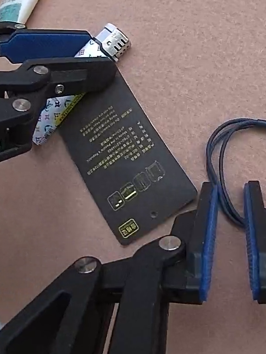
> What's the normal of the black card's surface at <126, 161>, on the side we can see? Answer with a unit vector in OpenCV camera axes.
[-0.37, -0.05, -0.93]
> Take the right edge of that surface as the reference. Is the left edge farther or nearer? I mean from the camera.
Farther.
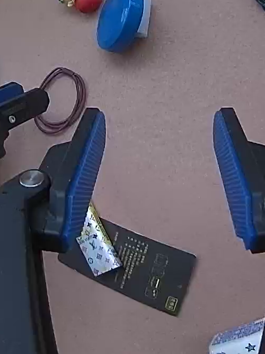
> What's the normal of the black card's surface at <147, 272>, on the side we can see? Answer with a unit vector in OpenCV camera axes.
[-0.49, 0.01, -0.87]
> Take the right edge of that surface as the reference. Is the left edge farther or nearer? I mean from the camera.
Farther.
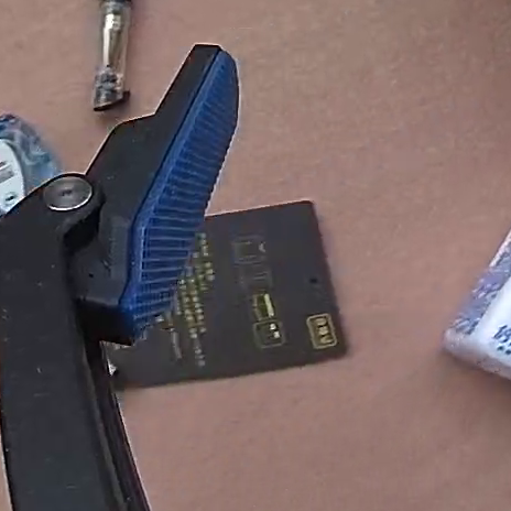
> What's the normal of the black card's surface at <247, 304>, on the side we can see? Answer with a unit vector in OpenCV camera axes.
[0.06, 0.05, -1.00]
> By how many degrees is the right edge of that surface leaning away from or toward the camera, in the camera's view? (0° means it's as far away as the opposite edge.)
Away from the camera by 3°.
